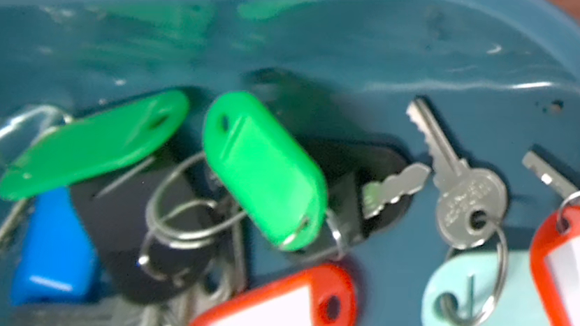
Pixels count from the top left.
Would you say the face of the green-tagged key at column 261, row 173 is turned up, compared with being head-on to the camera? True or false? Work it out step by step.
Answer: Normal (right, down, forward): (-0.65, 0.11, -0.75)
Result: false
